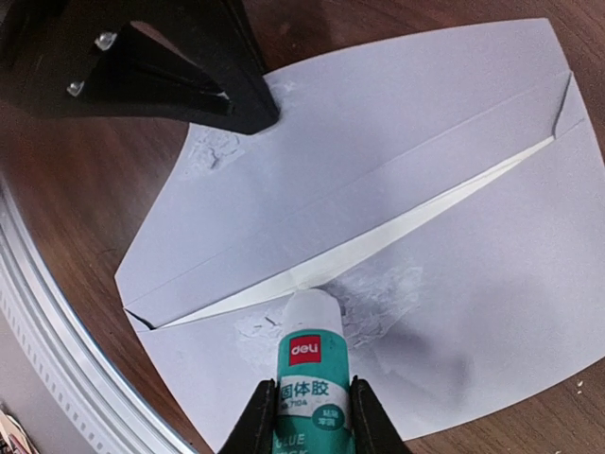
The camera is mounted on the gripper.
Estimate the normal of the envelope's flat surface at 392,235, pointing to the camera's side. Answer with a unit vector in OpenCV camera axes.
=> [-0.29, 0.11, -0.95]
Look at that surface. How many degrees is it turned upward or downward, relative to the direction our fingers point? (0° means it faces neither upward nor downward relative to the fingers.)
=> 18 degrees up
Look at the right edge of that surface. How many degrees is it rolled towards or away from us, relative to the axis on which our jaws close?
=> 15 degrees towards
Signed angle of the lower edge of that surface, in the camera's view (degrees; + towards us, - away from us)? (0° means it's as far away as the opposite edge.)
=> -8
